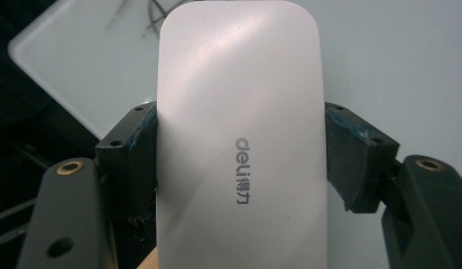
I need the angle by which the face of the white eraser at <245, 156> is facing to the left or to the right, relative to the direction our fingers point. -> to the left by 1°
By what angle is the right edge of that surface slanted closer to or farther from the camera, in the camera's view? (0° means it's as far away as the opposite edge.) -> farther from the camera by 4°
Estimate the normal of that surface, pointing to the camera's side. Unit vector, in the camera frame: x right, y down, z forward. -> [0.02, -0.06, -1.00]
